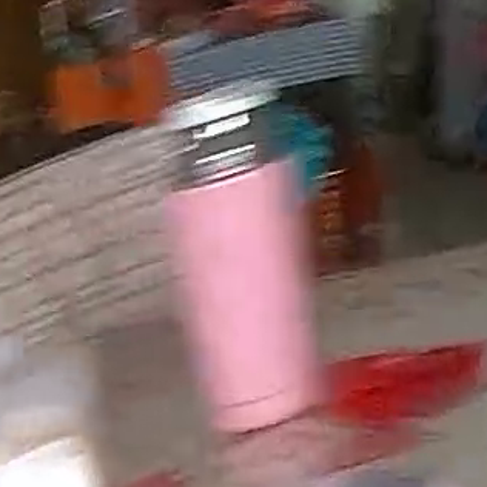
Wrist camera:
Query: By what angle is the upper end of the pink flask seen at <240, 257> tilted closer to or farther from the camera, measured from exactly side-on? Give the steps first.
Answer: Ends: upper <229, 87>; lower <264, 426>
Axis, lower to upper (right, down, forward): (-0.17, -0.97, -0.20)
Result: 13° closer
